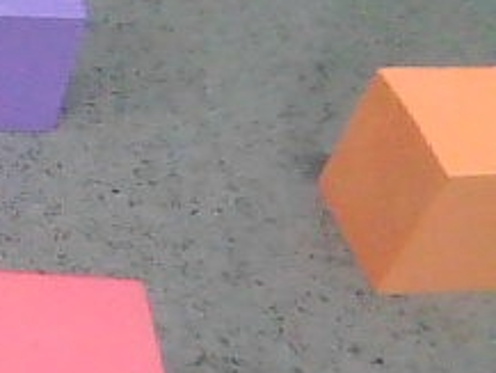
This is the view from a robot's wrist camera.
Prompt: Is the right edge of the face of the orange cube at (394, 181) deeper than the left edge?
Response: no

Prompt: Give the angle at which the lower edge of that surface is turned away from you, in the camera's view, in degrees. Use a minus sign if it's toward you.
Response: 2

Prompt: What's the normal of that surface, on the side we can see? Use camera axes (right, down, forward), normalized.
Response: x=-0.90, y=0.02, z=-0.44

